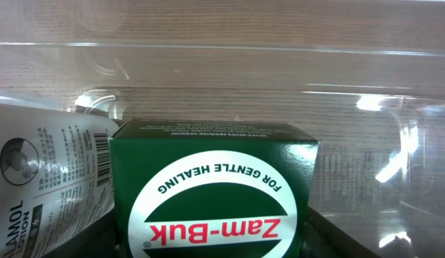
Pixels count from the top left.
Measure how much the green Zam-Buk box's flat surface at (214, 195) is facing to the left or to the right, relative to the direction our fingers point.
right by 7 deg
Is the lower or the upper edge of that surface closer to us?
upper
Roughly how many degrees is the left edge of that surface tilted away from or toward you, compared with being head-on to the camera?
toward by 7 deg
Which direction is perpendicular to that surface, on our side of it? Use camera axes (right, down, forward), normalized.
[0.14, 0.20, -0.97]
